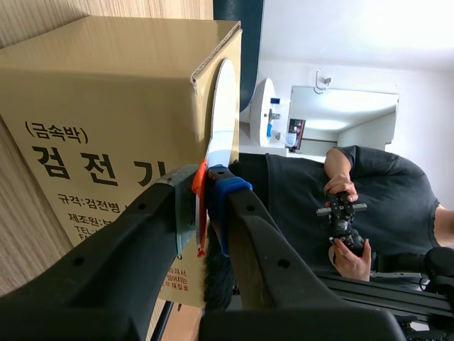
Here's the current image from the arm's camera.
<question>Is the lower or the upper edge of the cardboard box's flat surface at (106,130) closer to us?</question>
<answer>upper</answer>
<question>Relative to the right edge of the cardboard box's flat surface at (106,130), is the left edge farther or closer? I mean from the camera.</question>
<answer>farther</answer>
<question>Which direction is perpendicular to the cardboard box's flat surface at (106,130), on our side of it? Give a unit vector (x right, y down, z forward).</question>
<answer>[-0.21, 0.60, -0.77]</answer>
